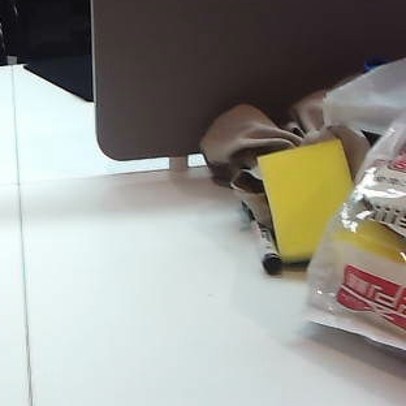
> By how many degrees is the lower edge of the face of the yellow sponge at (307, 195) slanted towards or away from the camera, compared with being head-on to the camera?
Towards by 21 degrees
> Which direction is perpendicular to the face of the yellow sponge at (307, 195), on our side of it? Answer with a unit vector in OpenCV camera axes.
[-0.23, -0.35, -0.91]
